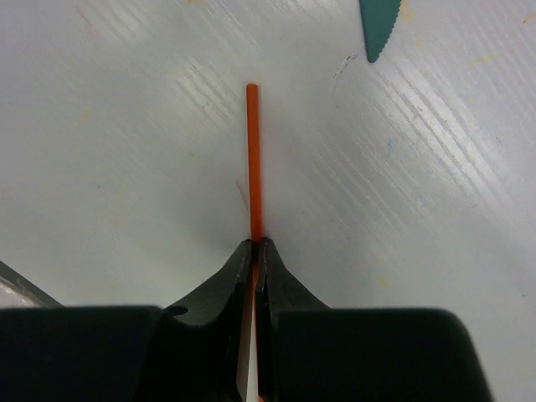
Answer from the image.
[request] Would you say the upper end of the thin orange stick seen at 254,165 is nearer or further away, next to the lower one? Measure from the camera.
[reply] Nearer
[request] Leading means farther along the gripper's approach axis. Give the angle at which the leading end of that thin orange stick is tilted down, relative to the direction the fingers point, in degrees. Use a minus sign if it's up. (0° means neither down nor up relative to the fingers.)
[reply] -67
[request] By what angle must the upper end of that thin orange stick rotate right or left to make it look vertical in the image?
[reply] Turn it 2 deg right
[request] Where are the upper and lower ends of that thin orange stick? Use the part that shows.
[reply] 252,84 and 256,243
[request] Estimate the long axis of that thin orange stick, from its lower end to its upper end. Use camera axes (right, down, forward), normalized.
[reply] x=-0.01, y=-0.90, z=-0.45
